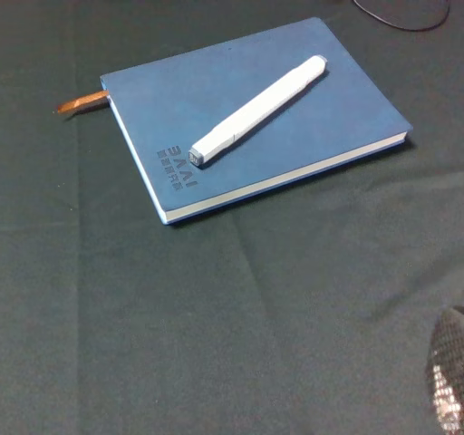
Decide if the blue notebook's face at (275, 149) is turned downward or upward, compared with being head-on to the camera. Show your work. Normal (right, down, forward): [0.07, -0.56, -0.82]
Result: Up.
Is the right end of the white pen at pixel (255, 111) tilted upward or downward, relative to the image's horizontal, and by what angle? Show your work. Ends: right (325, 58); left (190, 160)
Result: 37° up.
